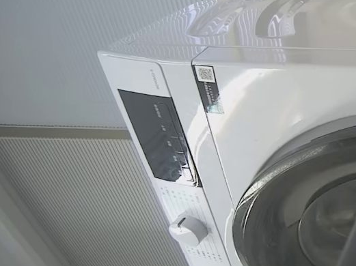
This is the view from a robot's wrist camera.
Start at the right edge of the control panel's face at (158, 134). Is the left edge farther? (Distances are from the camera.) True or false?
true
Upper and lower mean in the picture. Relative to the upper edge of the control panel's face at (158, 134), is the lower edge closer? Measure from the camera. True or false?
false
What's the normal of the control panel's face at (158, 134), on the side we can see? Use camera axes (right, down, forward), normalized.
(-0.54, 0.56, -0.62)
